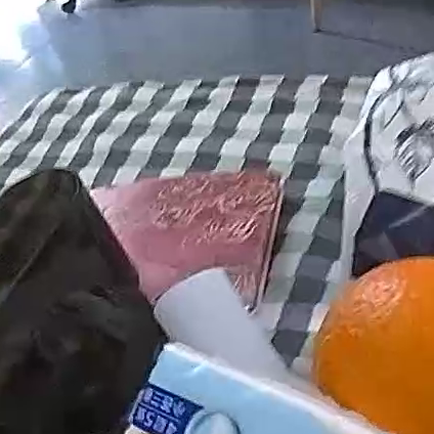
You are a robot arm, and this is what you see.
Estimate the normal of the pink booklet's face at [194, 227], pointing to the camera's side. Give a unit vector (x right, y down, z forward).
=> [-0.17, -0.77, -0.61]
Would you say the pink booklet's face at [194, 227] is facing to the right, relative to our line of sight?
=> No
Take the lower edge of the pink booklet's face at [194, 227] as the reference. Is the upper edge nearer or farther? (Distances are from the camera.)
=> Farther
